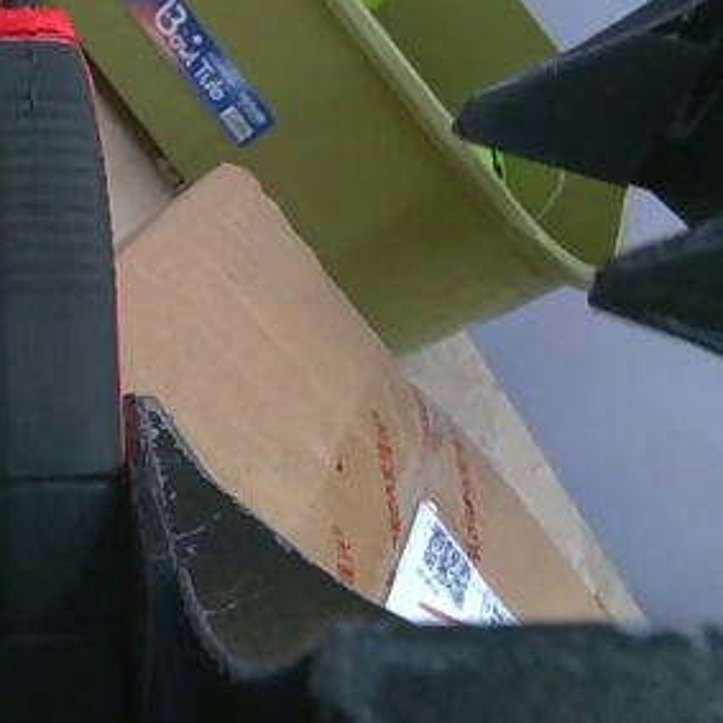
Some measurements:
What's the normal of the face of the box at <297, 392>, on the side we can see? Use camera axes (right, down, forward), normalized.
x=0.74, y=-0.47, z=-0.49

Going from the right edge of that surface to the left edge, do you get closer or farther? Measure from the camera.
Closer.

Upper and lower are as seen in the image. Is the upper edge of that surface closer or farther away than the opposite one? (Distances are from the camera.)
Farther away.

